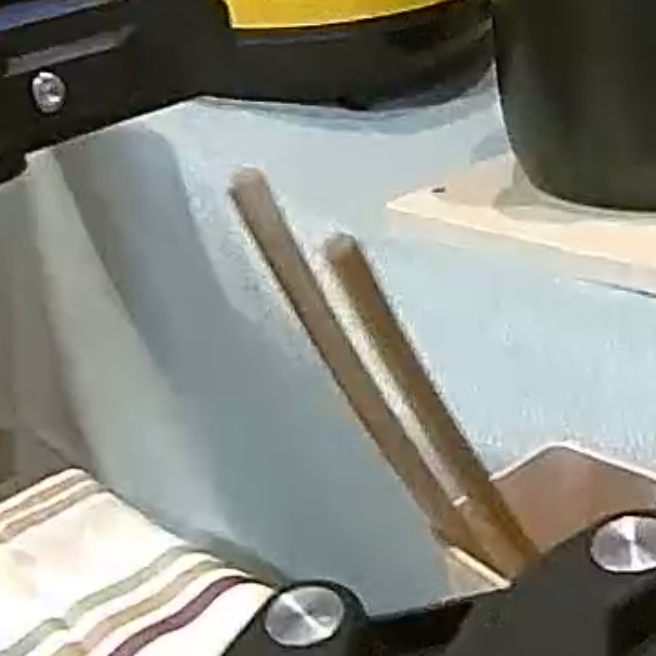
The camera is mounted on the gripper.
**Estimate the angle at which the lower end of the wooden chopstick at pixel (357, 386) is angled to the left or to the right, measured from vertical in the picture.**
32 degrees to the right

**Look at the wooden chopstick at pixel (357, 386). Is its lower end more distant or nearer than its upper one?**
more distant

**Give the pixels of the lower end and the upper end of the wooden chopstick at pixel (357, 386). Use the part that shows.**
(496, 588) and (239, 171)

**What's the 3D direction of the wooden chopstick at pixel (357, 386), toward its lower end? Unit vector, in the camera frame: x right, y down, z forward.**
[0.48, 0.80, 0.35]

